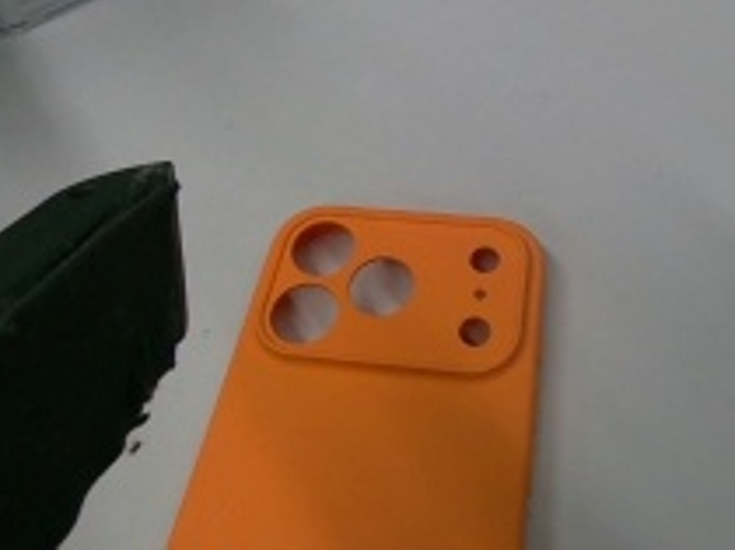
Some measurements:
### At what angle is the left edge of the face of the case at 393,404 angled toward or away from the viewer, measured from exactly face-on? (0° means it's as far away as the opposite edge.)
away from the viewer by 10°

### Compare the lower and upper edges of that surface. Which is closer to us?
the lower edge

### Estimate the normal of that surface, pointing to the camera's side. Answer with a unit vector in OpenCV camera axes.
[-0.18, -0.46, -0.87]

